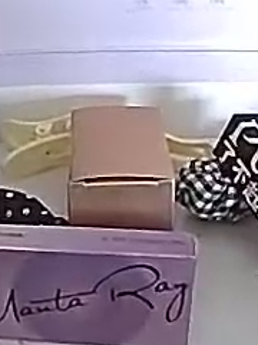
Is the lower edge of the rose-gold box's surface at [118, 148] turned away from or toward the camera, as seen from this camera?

toward

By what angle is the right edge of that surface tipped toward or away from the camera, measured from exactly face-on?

1 degree away

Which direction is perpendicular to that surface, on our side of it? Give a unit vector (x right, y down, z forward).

x=0.01, y=-0.93, z=-0.37

